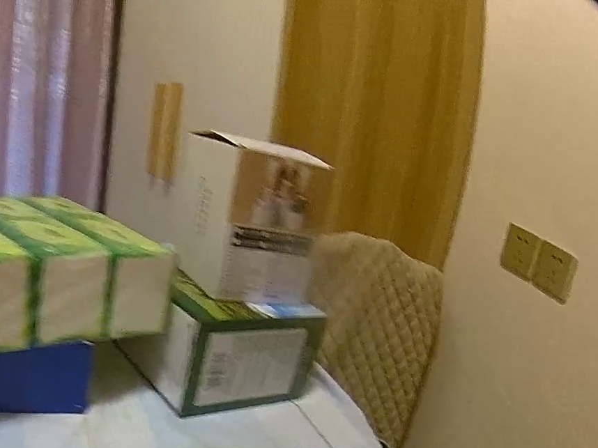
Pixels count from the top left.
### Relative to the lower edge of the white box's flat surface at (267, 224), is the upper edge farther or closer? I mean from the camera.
Closer.

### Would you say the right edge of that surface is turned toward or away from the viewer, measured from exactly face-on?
Away.

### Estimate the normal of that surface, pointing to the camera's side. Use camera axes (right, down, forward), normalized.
[0.53, 0.27, -0.80]

